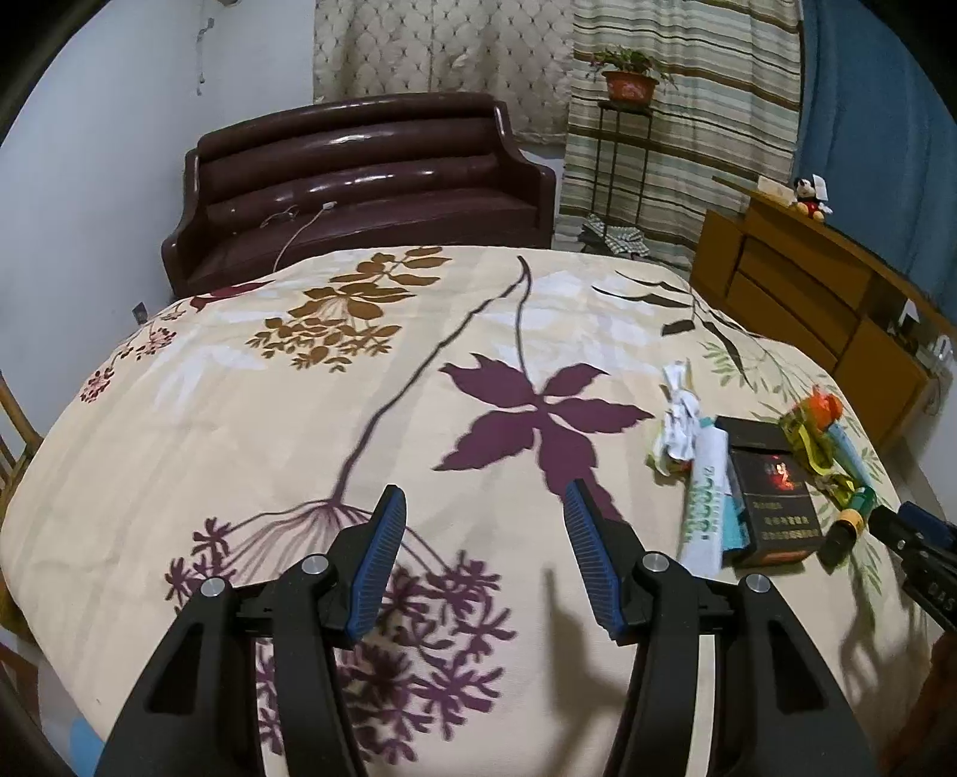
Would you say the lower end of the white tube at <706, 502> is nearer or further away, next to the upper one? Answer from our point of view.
Nearer.
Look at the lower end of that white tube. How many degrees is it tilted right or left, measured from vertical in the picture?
5° left.
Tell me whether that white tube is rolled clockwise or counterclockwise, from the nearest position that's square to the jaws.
Clockwise.
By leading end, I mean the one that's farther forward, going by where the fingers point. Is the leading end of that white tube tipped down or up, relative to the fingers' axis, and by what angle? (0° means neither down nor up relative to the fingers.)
42° up.
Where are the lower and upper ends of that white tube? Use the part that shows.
<696, 578> and <710, 426>
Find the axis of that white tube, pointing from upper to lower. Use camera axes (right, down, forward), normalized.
[-0.35, 0.77, -0.53]
